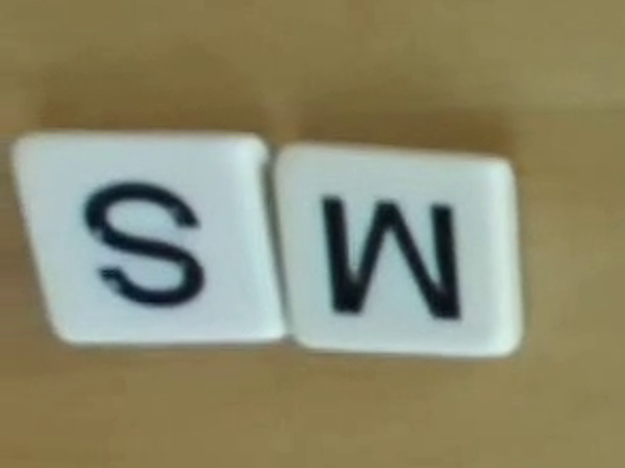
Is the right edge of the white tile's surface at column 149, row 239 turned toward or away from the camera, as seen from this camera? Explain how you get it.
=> Normal (right, down, forward): x=-0.38, y=0.27, z=-0.89
Result: Toward.
